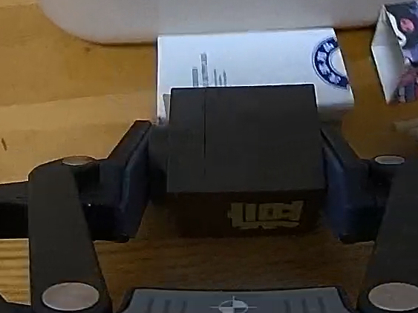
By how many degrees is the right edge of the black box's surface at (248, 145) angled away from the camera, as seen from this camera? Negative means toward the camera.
-1
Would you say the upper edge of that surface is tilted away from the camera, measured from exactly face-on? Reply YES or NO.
YES
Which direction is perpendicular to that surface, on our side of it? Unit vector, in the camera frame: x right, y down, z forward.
(-0.08, -0.49, -0.87)
